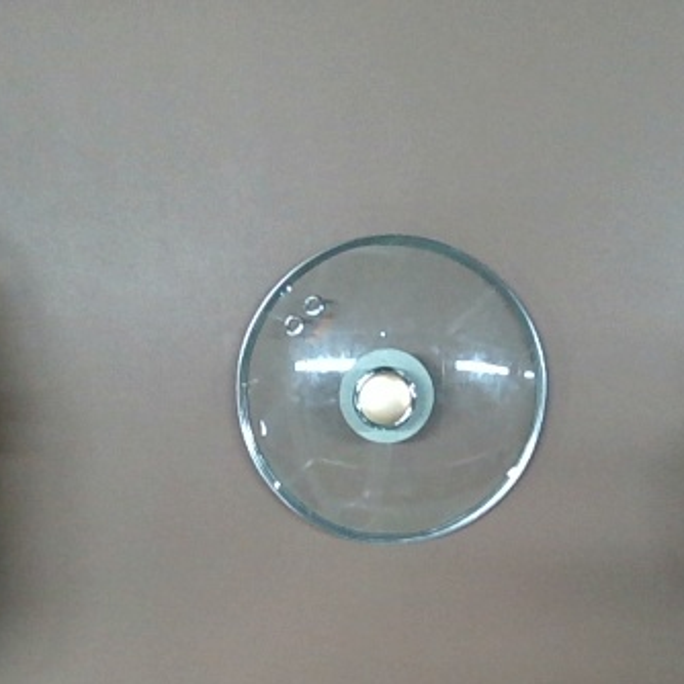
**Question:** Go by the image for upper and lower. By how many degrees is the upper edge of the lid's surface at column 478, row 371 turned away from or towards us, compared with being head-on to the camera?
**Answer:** Towards by 2 degrees

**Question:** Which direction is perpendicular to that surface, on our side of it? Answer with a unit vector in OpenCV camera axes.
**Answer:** x=-0.08, y=-0.01, z=-1.00

